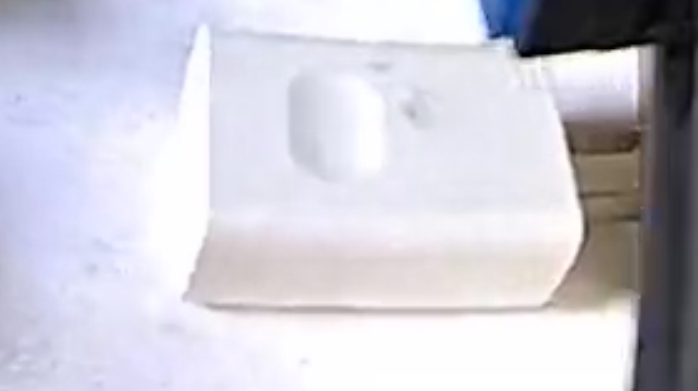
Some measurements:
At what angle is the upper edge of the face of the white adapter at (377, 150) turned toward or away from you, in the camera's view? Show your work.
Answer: Normal (right, down, forward): x=0.21, y=-0.53, z=-0.82
Result: 34° away
